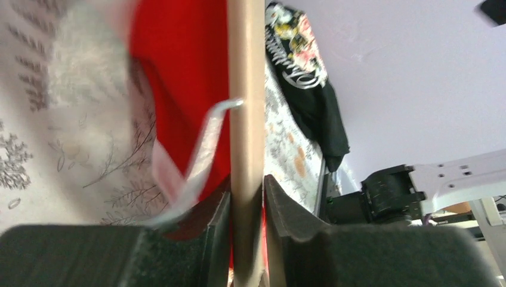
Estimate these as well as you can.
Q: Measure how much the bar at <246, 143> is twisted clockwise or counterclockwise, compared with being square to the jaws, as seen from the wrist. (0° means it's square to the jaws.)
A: 0 degrees
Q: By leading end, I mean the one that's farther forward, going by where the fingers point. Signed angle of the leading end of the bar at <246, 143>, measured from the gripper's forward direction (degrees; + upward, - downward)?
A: 49
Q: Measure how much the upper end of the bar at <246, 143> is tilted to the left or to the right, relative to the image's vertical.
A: 0 degrees
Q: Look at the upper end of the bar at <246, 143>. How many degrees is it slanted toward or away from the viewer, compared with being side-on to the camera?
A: 11 degrees toward the viewer
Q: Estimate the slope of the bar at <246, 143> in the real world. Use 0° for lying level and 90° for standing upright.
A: 25 degrees
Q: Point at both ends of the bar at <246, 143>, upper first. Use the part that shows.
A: <247, 0> and <246, 286>
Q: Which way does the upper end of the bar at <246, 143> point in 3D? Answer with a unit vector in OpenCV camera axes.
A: [0.00, -0.99, -0.15]
